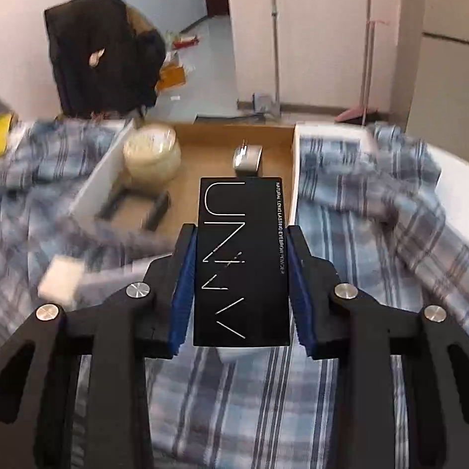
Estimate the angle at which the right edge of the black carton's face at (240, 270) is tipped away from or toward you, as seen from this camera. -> 0°
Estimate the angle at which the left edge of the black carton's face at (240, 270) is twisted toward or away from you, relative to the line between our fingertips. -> Away from me by 1°
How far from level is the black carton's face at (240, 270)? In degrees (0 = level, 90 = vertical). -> 20°
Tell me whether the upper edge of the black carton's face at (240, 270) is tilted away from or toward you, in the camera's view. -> Away from me
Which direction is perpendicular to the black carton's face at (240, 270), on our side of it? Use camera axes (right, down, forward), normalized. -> (-0.02, -0.28, -0.96)
